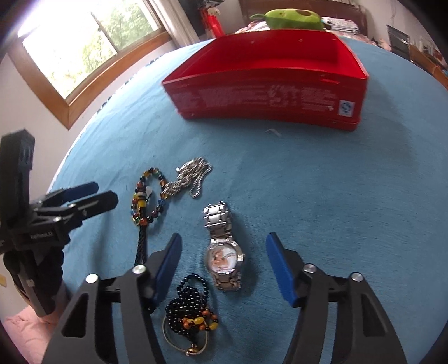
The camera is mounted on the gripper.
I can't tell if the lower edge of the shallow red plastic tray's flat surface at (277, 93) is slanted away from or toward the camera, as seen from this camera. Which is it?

Away from the camera.

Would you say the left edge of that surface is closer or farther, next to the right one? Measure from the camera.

Farther.

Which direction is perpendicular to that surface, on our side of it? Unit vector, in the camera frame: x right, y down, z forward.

[-0.35, 0.84, -0.42]

